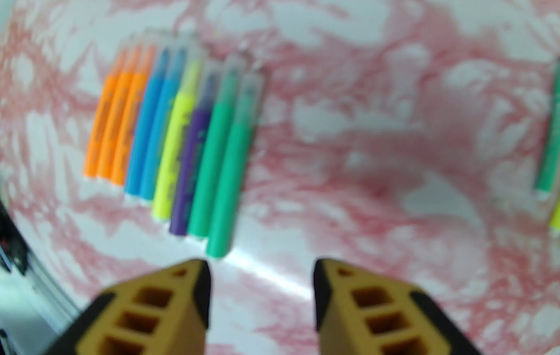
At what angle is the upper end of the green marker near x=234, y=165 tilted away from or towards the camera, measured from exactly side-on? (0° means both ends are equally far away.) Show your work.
Ends: upper x=254, y=71; lower x=217, y=257
Axis, lower to upper (right, down, forward): [0.20, -0.98, -0.08]
Result: Towards the camera by 4°.
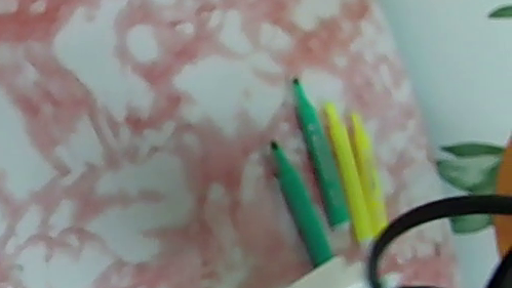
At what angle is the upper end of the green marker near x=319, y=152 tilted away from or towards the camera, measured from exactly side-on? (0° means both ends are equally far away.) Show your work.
Ends: upper x=294, y=79; lower x=341, y=225
Axis, lower to upper (right, down, forward): [-0.34, -0.93, 0.10]
Result: Away from the camera by 3°.
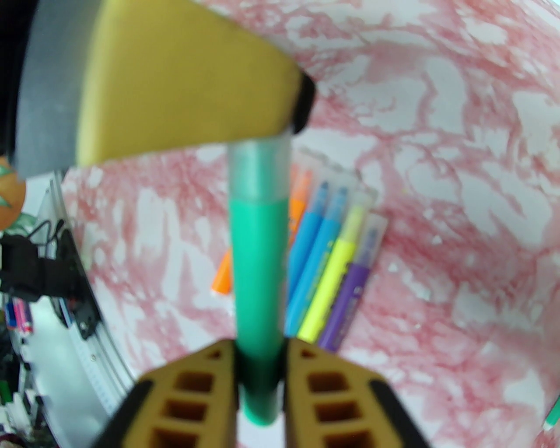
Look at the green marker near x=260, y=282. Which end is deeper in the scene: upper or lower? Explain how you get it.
Ends: upper x=259, y=132; lower x=261, y=425
Axis, lower to upper (right, down, forward): [0.02, -0.94, -0.35]
Result: The lower end.
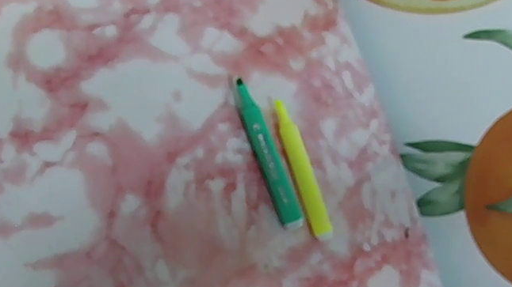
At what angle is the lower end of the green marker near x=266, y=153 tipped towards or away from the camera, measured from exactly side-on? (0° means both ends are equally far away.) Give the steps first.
Ends: lower x=295, y=228; upper x=237, y=79
Axis, upper to lower (right, down, forward): [0.36, 0.93, -0.06]
Result: Towards the camera by 2°.
